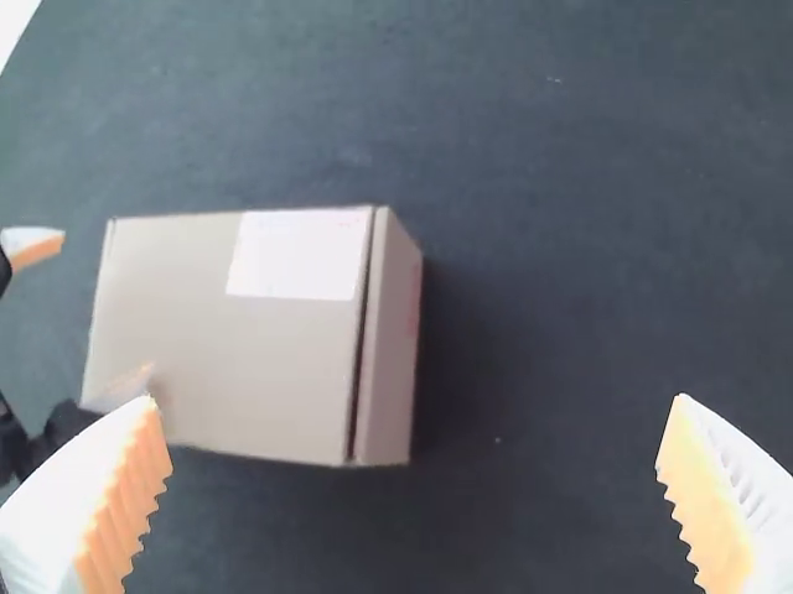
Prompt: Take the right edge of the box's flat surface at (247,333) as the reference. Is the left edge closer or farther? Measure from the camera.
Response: Farther.

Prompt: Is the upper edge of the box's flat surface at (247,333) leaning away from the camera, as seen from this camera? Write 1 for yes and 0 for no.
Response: 1

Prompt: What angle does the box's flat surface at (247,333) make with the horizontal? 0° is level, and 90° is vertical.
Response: 2 degrees.

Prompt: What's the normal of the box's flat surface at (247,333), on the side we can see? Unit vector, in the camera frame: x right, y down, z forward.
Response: x=-0.27, y=-0.25, z=-0.93

